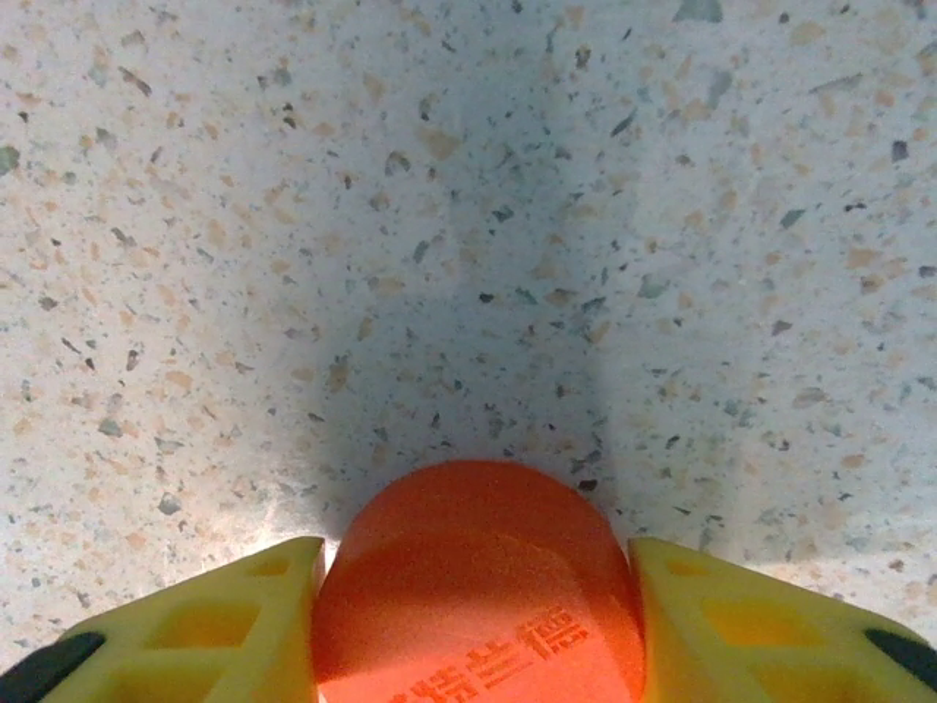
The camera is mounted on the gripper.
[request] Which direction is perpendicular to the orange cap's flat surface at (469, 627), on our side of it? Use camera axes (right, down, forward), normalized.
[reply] x=-0.04, y=0.25, z=-0.97
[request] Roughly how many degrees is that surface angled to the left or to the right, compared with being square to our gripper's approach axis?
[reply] Left by 2 degrees
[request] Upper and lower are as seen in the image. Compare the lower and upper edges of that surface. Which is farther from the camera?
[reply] Lower
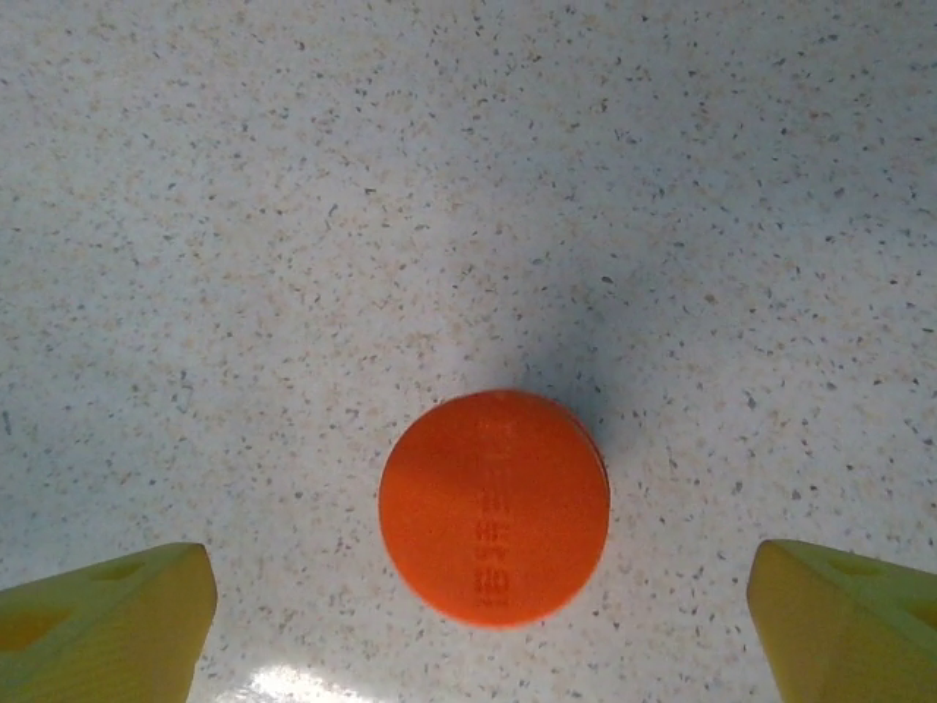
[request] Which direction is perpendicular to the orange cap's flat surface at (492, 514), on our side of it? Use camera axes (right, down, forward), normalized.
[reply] x=-0.22, y=-0.08, z=-0.97
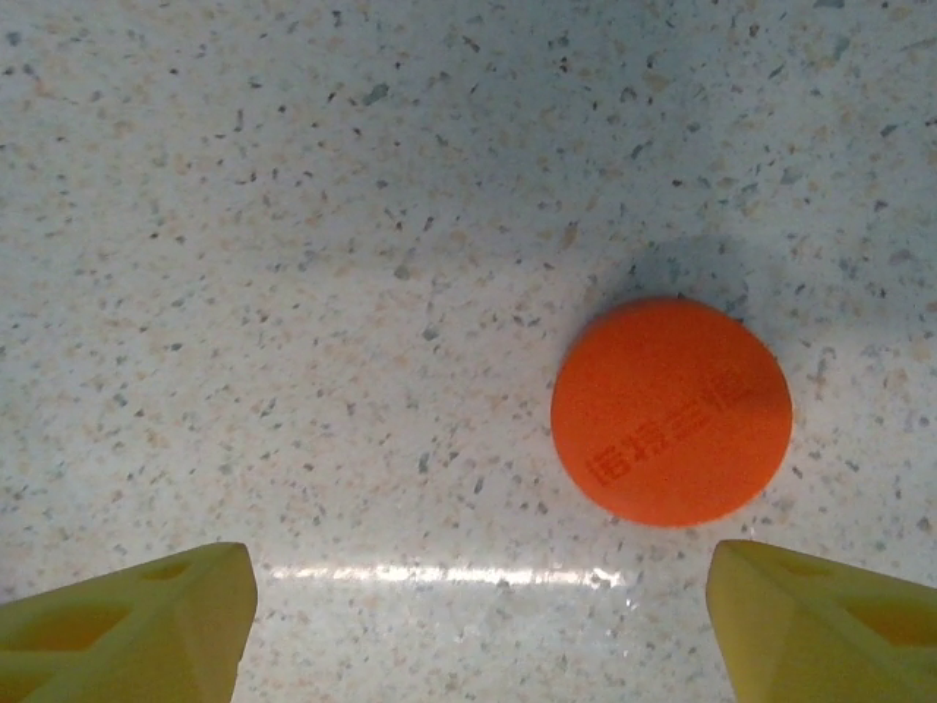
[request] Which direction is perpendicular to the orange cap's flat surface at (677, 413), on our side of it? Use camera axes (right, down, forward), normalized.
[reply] x=-0.22, y=0.14, z=-0.97
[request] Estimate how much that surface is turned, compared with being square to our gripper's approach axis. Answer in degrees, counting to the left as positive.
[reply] 12
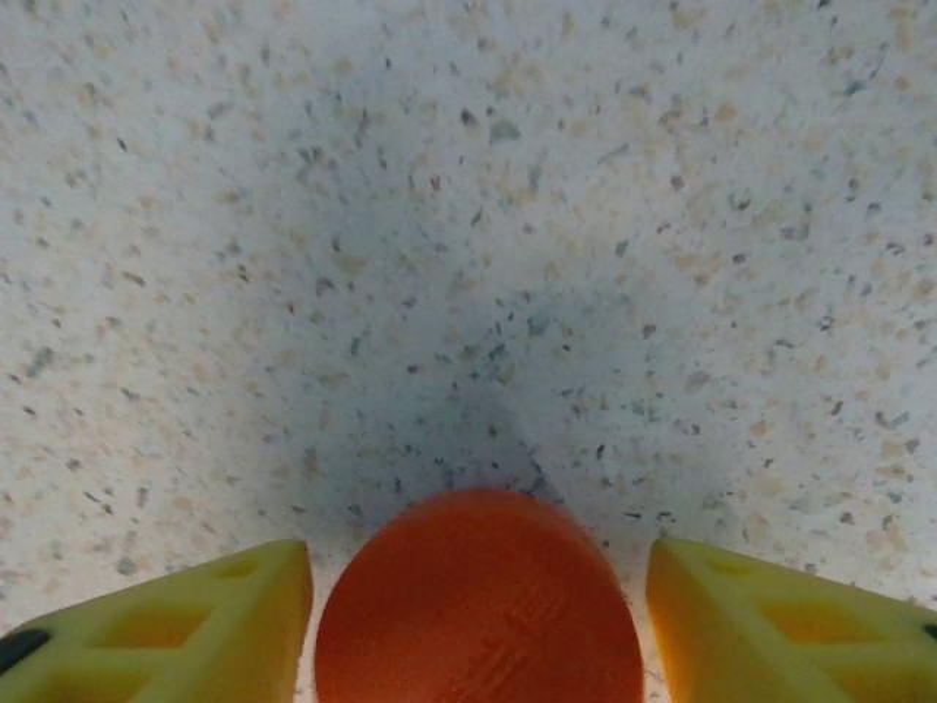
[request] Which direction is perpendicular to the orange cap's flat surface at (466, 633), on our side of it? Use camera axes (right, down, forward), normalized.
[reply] x=-0.08, y=-0.10, z=-0.99
